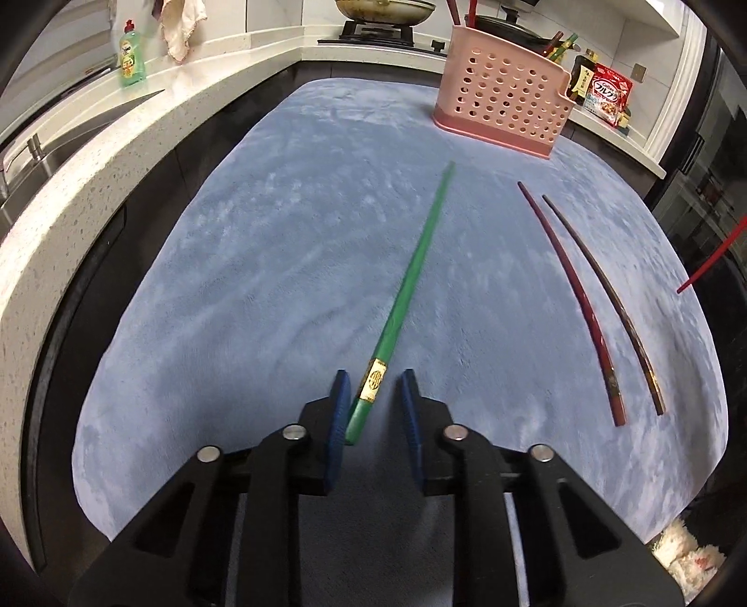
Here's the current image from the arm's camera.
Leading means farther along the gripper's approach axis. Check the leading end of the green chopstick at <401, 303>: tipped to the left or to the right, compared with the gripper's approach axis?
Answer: to the right
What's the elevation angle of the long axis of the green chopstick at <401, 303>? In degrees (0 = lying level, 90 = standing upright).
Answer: 0°
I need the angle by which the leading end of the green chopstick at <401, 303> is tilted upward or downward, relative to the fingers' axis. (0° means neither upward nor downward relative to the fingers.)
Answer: upward by 39°
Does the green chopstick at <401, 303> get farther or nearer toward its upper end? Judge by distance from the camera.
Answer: farther
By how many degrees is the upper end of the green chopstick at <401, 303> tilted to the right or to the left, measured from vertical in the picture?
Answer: to the right by 20°
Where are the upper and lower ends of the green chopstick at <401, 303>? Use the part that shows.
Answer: <451, 161> and <347, 444>
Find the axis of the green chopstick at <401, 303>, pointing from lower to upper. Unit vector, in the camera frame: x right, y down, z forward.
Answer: x=0.34, y=-0.77, z=0.54
